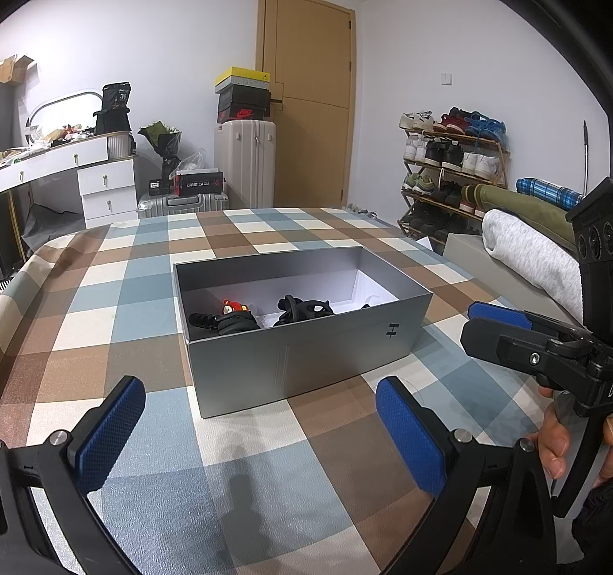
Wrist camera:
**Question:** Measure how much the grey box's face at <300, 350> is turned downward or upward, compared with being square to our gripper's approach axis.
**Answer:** 15 degrees downward

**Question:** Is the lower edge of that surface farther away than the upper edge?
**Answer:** yes

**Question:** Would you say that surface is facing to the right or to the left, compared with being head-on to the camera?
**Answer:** to the right

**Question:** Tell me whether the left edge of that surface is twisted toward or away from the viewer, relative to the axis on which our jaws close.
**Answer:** toward the viewer

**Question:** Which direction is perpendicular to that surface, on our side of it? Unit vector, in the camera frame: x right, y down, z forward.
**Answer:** x=0.44, y=0.44, z=-0.78

